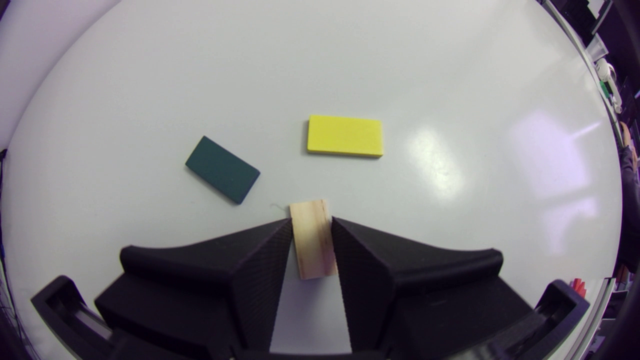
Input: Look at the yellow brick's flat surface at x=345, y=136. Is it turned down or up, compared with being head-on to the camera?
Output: Up.
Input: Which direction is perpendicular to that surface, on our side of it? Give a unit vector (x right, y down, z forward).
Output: x=0.05, y=-0.16, z=-0.99
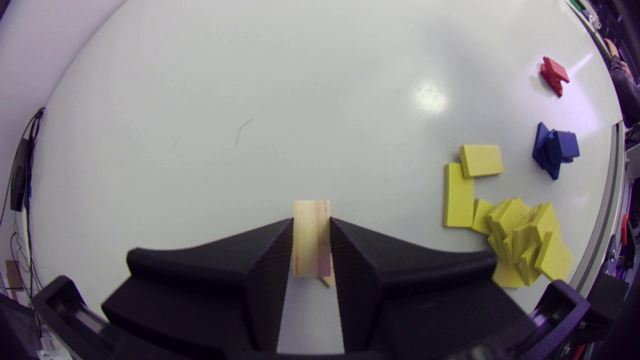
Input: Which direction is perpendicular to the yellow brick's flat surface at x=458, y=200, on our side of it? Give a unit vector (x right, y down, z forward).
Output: x=-0.08, y=-0.16, z=-0.98
